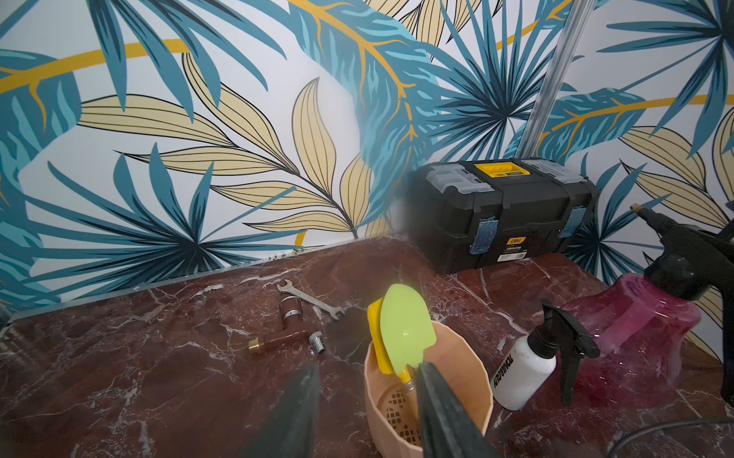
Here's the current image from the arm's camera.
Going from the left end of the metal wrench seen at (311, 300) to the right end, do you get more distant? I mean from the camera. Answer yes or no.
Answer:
no
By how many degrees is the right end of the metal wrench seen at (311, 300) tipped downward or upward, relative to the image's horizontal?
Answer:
27° down
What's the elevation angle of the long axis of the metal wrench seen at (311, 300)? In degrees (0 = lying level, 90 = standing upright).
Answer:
1°
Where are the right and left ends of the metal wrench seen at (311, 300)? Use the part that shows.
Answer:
(343, 316) and (278, 283)
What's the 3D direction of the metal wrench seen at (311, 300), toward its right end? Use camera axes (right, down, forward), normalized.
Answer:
(0.89, 0.32, -0.31)
